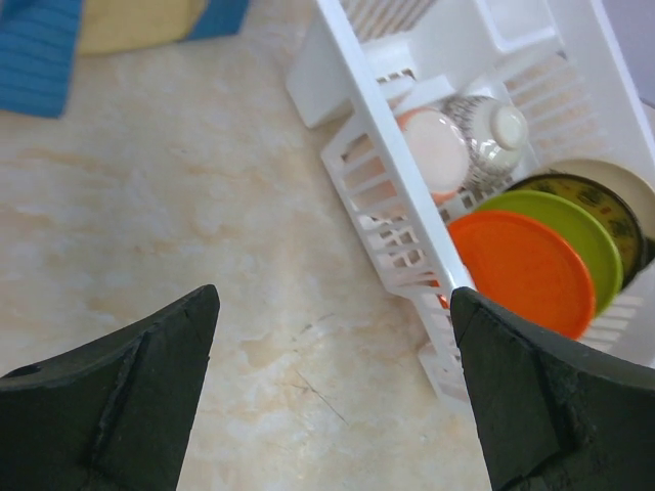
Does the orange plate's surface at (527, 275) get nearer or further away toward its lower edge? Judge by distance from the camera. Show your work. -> Normal (right, down, forward): (-0.70, 0.37, -0.61)
Result: further away
